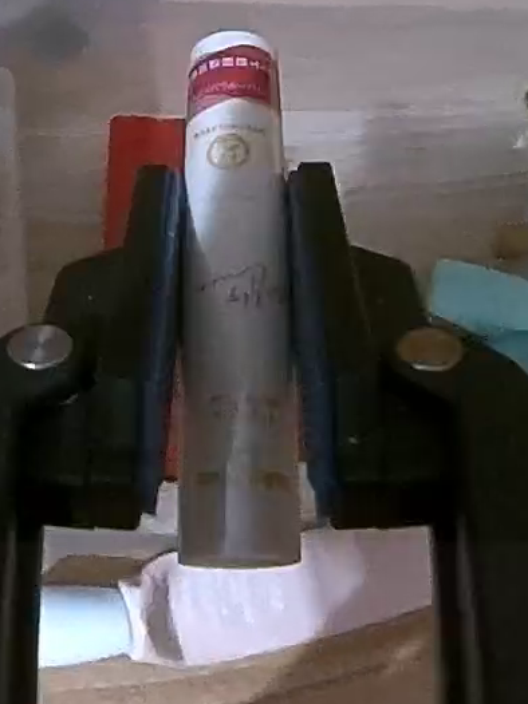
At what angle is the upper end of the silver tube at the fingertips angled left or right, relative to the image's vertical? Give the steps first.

Ends: upper <232, 31>; lower <245, 569>
Result: left by 1°

